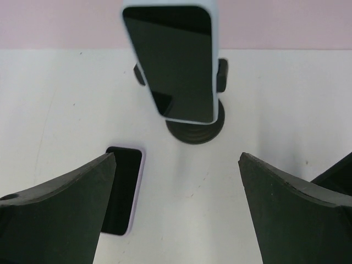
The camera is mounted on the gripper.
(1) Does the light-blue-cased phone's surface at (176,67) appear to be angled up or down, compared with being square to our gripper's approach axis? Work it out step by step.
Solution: Normal (right, down, forward): (-0.23, 0.86, -0.46)
Fingers: (0.01, -0.77, 0.64)
Result: Down
